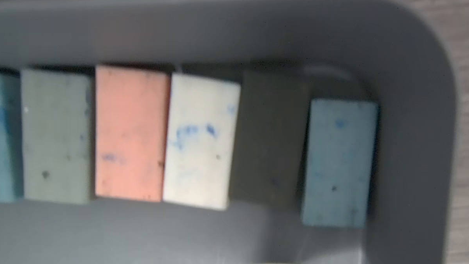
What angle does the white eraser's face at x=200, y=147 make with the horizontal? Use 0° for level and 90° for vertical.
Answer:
1°.
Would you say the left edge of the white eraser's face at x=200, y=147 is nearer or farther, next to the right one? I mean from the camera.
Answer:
Farther.
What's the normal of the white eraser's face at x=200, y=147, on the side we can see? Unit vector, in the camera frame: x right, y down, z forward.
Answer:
(-0.19, 0.05, -0.98)
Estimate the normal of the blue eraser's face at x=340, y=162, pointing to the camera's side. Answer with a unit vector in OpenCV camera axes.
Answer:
(-0.19, 0.04, -0.98)
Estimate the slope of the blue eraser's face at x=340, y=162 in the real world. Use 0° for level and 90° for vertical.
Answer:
1°.
